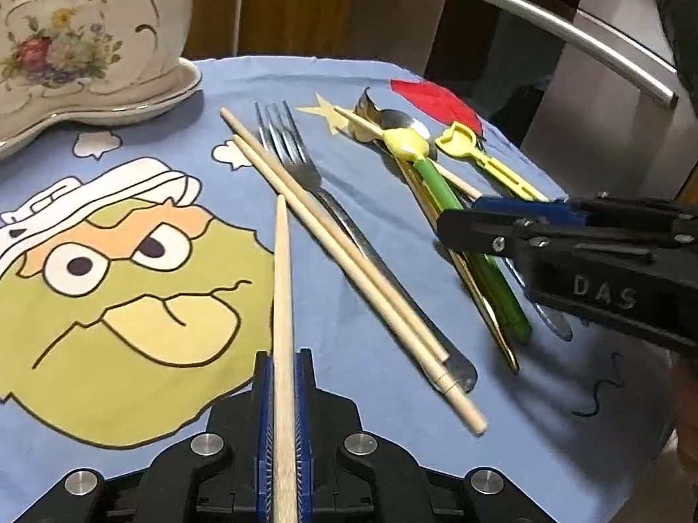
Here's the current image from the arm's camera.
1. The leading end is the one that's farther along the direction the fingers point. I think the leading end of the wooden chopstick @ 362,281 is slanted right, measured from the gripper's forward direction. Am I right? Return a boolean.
false
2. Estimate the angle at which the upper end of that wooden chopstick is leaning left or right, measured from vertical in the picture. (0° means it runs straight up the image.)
left by 40°
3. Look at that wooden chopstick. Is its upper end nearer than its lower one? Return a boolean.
false
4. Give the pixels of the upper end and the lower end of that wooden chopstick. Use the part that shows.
235,134 and 483,432
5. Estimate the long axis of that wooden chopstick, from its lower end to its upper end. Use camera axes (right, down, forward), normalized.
x=-0.57, y=-0.67, z=0.48
